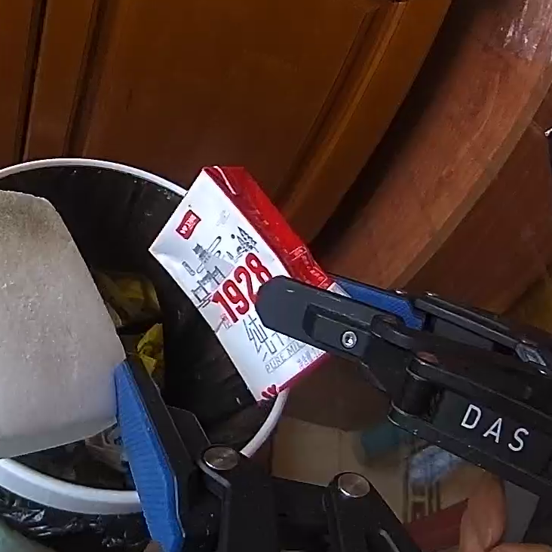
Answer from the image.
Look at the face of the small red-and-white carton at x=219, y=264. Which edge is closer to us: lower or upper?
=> Upper
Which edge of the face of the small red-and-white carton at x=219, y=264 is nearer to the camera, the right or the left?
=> Right
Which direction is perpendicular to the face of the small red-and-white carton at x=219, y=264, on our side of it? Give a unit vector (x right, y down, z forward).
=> (-0.48, 0.30, -0.83)
